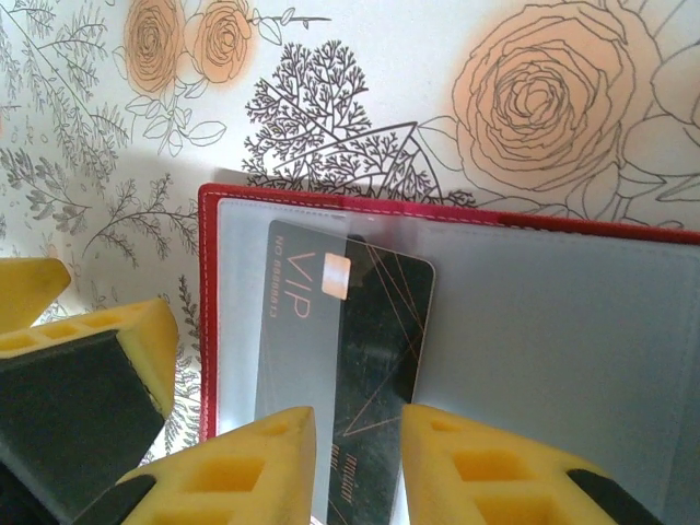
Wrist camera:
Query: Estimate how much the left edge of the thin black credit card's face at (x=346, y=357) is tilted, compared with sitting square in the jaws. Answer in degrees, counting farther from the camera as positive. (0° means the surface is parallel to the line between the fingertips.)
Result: 37
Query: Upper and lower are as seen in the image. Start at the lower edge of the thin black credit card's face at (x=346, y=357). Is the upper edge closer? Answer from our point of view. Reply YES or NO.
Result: YES
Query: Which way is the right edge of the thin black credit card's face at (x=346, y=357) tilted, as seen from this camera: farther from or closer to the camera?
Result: closer to the camera
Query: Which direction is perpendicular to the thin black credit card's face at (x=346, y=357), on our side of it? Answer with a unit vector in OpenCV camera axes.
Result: x=-0.60, y=0.08, z=-0.79
